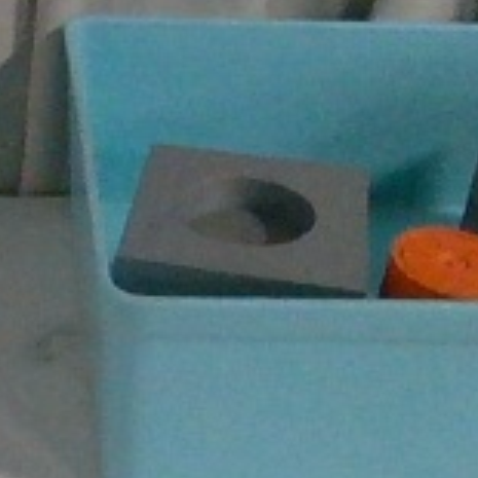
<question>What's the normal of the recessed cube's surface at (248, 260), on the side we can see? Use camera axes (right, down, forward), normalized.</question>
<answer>x=0.11, y=-0.84, z=-0.54</answer>
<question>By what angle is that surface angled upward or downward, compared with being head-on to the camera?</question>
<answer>Up by 56°.</answer>
